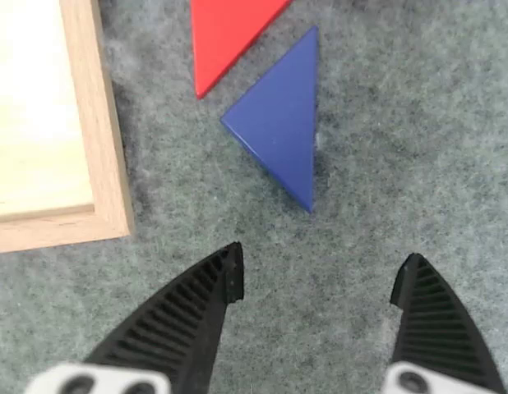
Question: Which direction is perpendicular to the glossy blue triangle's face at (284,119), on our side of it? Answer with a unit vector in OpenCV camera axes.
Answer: [0.06, 0.10, -0.99]

